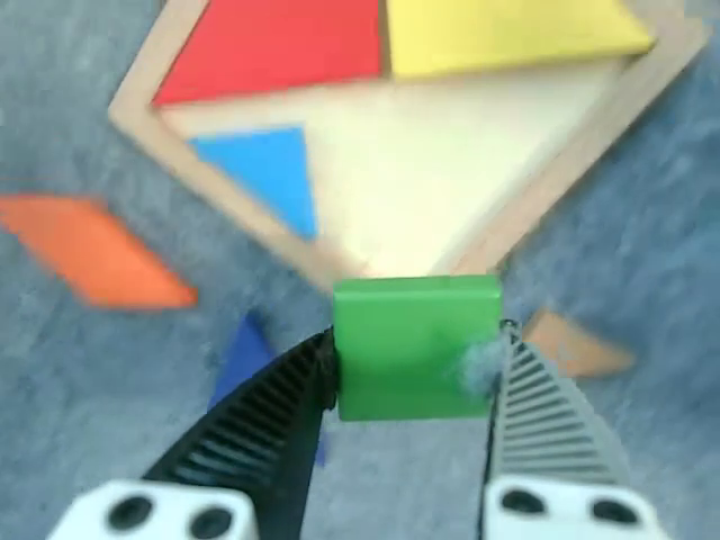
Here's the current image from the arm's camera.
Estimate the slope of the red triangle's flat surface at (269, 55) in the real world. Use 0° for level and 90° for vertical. 2°
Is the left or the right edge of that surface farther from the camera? left
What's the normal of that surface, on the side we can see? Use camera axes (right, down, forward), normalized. x=-0.13, y=0.28, z=-0.95
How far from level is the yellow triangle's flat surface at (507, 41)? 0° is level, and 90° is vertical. 2°
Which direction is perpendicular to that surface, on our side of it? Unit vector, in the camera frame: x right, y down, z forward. x=-0.09, y=0.27, z=-0.96
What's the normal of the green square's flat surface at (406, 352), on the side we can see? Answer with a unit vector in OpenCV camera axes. x=-0.07, y=0.25, z=-0.97
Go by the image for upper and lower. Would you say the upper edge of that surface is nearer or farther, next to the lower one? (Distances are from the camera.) nearer
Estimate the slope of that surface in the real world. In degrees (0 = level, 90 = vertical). 4°
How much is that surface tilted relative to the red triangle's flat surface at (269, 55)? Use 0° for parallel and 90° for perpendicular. 4°
